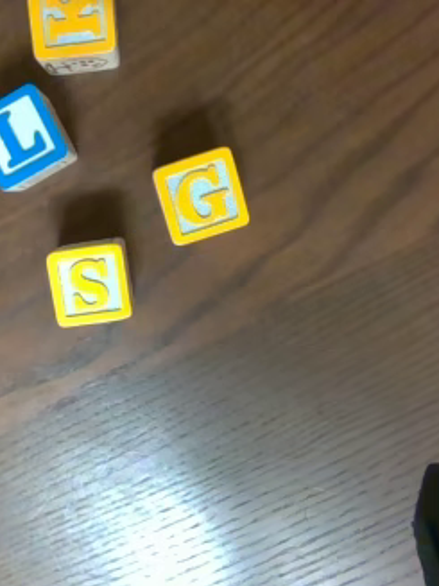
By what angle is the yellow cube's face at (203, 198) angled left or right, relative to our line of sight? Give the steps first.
Normal (right, down, forward): (0.11, 0.16, -0.98)
Result: Right by 5°
